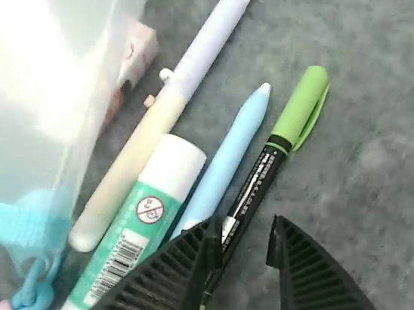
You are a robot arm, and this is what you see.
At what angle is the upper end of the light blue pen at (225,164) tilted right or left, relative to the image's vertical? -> right by 30°
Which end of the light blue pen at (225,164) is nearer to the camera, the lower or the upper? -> lower
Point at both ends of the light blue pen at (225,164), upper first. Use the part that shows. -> (270,84) and (179,244)
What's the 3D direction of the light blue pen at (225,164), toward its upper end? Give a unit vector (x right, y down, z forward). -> x=0.49, y=-0.83, z=0.27
